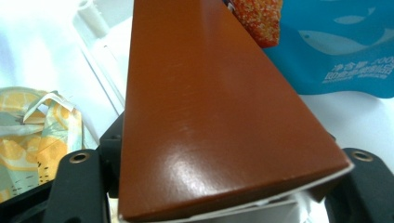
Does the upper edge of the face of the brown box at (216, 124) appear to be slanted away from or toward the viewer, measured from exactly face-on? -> away from the viewer
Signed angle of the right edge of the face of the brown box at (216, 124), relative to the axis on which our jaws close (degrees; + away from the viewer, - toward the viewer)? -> -3
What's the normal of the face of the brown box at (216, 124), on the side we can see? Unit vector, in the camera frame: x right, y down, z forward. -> (-0.04, -0.61, -0.79)
